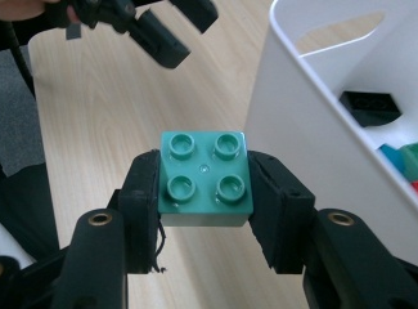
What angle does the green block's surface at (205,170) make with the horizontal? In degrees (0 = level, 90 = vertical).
0°
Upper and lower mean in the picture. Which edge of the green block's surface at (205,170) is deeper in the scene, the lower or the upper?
upper
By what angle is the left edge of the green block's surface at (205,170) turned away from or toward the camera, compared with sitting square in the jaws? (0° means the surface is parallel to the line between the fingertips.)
away by 2°
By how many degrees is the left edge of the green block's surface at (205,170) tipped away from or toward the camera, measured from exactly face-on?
toward by 4°
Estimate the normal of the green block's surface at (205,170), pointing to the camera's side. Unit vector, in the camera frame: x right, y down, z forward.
(0.07, -0.50, -0.86)
